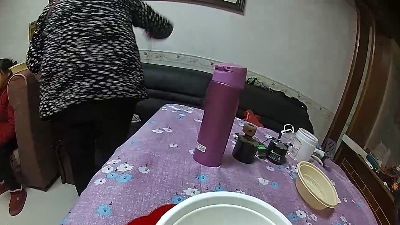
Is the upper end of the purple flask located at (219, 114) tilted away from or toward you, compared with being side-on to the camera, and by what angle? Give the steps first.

Ends: upper (230, 63); lower (206, 165)
Axis, lower to upper (right, down, forward): x=0.21, y=-0.96, z=-0.17
Result: 9 degrees toward me

